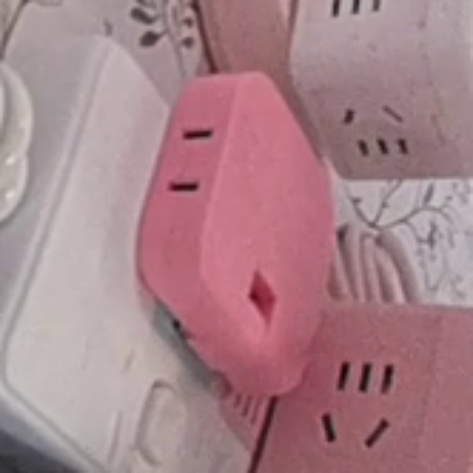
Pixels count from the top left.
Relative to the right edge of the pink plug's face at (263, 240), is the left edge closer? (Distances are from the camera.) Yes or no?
yes

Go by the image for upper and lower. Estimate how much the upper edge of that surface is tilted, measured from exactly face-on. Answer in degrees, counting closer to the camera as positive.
5

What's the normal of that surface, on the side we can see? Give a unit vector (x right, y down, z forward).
[0.88, 0.04, -0.48]

